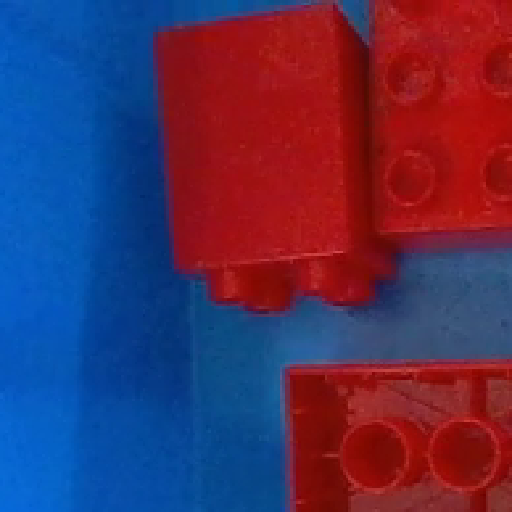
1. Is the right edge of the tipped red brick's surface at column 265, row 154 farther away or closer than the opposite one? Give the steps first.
Normal (right, down, forward): [-0.37, -0.15, -0.92]
Result: Closer
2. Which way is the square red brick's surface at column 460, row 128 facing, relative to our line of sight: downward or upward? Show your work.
Normal (right, down, forward): [-0.30, -0.12, -0.95]
Result: Upward
